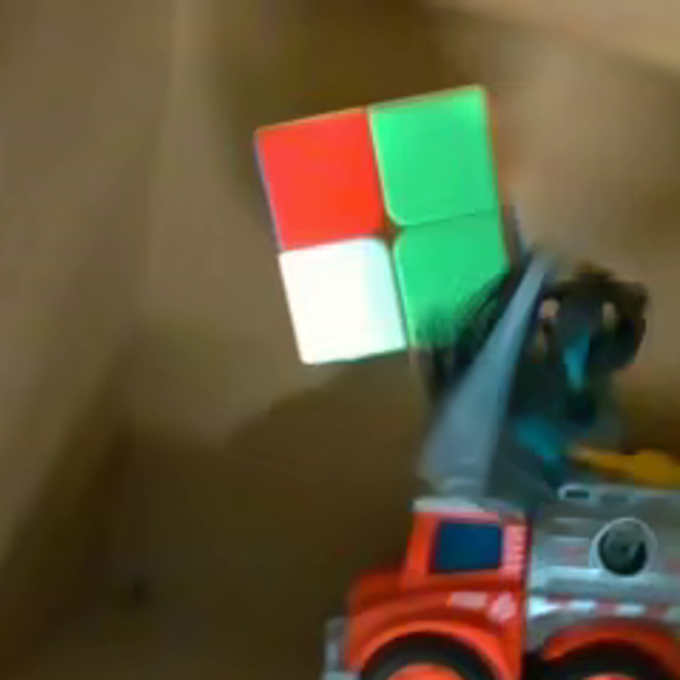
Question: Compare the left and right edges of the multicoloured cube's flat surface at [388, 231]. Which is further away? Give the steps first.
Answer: Normal (right, down, forward): [-0.19, 0.13, -0.97]
Result: left

